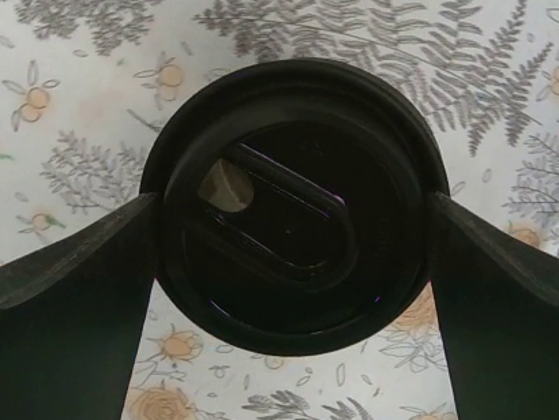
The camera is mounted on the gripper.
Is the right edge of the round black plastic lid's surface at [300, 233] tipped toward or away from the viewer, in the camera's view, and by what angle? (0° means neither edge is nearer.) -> toward by 5°
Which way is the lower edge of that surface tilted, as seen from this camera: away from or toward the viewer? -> away
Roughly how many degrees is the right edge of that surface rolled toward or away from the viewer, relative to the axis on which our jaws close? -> toward by 4°
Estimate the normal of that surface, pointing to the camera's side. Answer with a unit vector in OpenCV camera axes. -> [-0.11, 0.34, -0.93]
